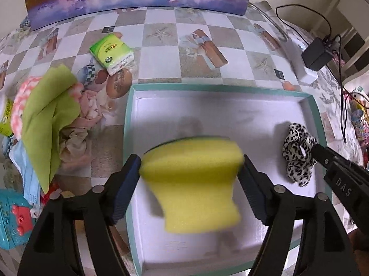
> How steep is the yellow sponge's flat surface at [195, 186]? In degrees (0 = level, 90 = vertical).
33 degrees
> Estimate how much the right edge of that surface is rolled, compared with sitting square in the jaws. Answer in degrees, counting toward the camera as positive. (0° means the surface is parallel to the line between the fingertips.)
-1
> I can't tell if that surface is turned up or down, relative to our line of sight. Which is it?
down
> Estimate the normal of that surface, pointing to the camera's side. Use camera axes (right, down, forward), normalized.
x=0.00, y=0.30, z=-0.95
